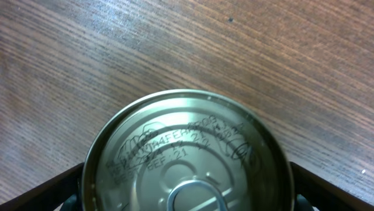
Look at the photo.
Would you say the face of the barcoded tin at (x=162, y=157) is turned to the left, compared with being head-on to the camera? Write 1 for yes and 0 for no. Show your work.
Normal (right, down, forward): (-0.09, -0.06, -0.99)
Result: 1
